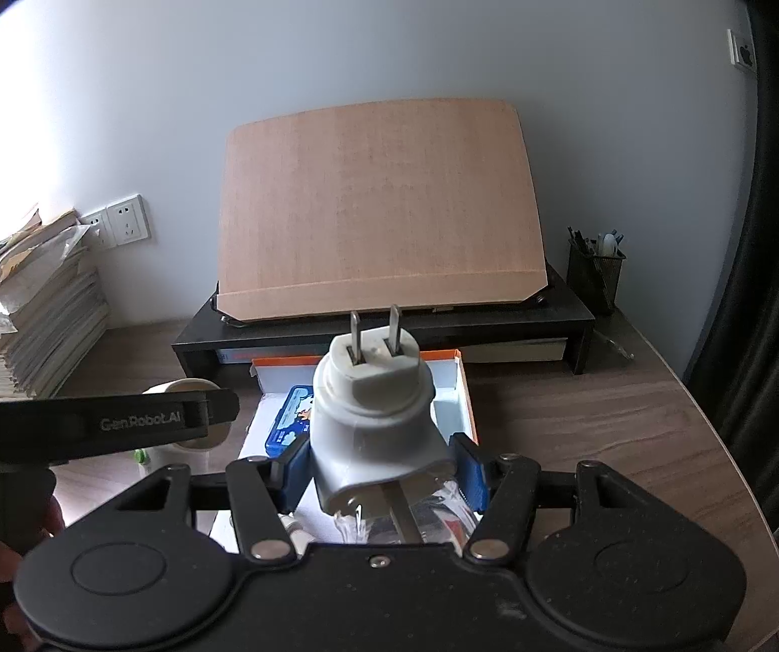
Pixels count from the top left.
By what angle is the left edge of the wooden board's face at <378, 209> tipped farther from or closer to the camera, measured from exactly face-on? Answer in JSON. {"direction": "farther", "degrees": 6}
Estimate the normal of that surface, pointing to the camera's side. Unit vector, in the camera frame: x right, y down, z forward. x=-0.06, y=-0.05, z=-1.00
